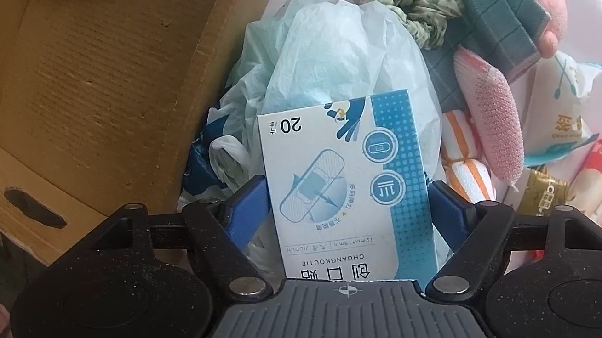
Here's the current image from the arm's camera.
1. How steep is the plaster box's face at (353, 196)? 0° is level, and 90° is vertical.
16 degrees.
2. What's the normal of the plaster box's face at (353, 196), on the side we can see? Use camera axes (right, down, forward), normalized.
x=-0.16, y=0.03, z=-0.99
